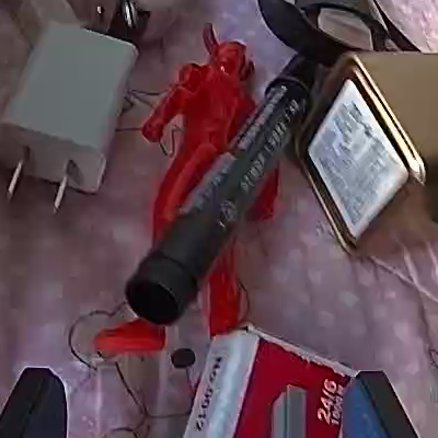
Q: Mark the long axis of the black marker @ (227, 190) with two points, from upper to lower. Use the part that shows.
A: (313, 62) and (142, 318)
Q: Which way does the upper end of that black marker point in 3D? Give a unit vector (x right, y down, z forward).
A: x=0.40, y=-0.61, z=0.69
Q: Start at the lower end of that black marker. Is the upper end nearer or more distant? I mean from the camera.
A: more distant
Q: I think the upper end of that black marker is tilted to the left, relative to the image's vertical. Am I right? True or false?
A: false
